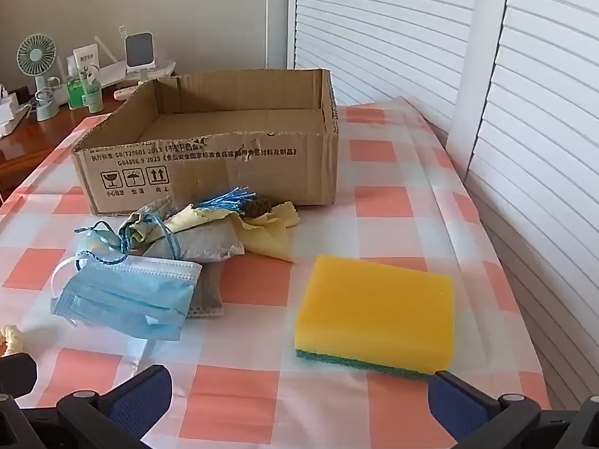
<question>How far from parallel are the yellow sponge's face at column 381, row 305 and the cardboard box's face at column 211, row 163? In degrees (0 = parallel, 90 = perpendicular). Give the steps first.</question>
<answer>Normal (right, down, forward): [-0.01, -0.79, -0.61]
Other normal: [0.01, 0.60, -0.80]
Result: 90 degrees</answer>
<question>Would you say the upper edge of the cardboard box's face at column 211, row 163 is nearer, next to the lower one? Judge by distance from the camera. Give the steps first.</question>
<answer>Normal (right, down, forward): [0.01, 0.60, -0.80]
Result: Yes</answer>
